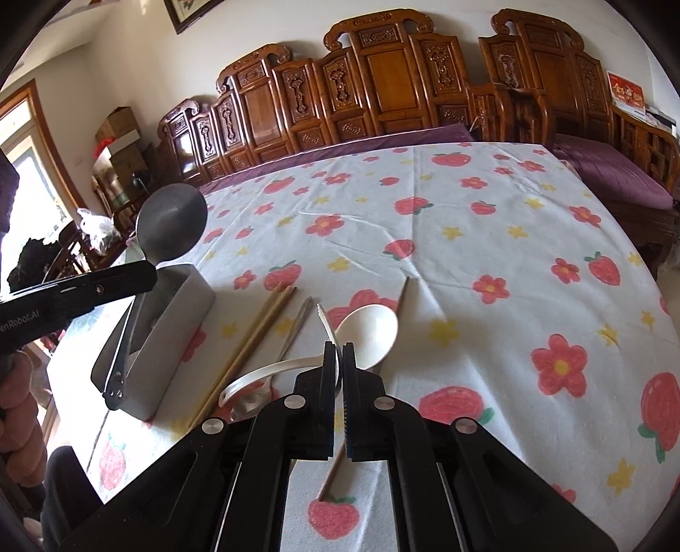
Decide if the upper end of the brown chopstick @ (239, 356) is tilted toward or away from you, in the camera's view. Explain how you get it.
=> Ends: upper (290, 283); lower (193, 430)
Axis, lower to upper (right, down, forward): x=0.41, y=-0.69, z=0.60
Result: Away
